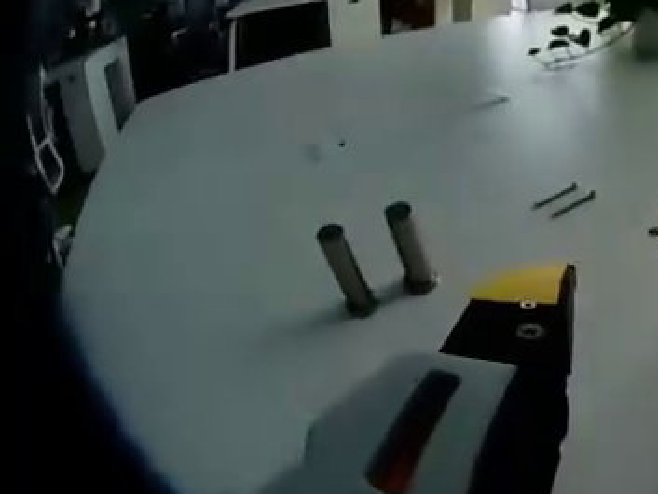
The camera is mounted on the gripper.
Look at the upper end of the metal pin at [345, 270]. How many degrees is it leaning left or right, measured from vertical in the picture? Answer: Left by 25°.
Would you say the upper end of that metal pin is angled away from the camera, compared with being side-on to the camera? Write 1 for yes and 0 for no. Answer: 0
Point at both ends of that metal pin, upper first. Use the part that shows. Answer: [326, 224] and [368, 315]
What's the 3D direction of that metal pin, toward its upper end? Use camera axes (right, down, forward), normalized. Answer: (-0.32, -0.76, -0.57)
